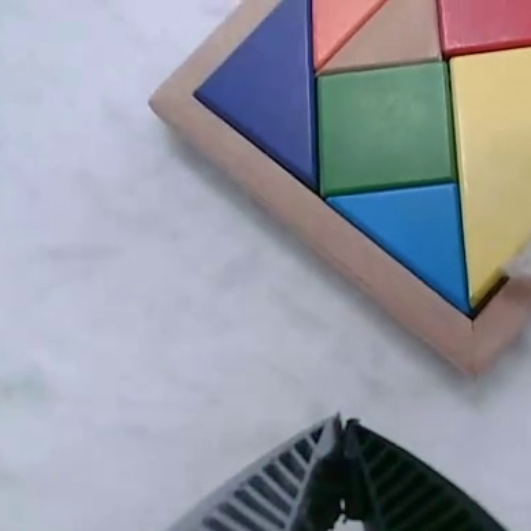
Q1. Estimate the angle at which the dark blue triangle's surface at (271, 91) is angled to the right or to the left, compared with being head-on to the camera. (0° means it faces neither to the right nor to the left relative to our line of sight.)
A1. 23 deg to the left.

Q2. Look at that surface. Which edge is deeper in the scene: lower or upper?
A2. The upper edge.

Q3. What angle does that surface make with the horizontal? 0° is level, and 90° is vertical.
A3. 2 deg.

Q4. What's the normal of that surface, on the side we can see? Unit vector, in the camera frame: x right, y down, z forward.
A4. (-0.35, -0.28, -0.89)

